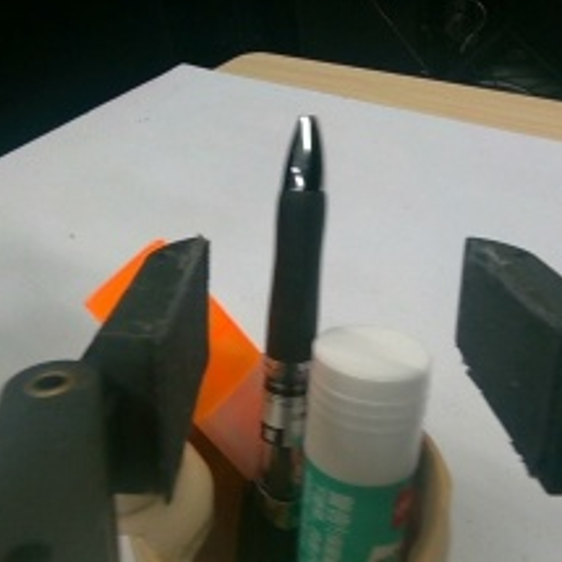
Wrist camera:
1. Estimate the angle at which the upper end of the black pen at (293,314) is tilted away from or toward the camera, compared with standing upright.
26 degrees away
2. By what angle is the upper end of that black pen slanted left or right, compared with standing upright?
17 degrees right
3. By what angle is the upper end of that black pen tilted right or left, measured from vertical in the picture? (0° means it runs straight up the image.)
5 degrees right
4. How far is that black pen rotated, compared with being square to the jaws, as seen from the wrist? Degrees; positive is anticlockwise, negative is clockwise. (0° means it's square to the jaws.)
-5
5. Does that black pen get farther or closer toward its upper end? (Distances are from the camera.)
closer
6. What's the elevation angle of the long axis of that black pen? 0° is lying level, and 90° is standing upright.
60 degrees
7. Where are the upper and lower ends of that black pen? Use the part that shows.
(311,116) and (272,527)
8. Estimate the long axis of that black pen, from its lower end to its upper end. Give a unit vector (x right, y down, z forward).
[0.08, -0.96, -0.25]
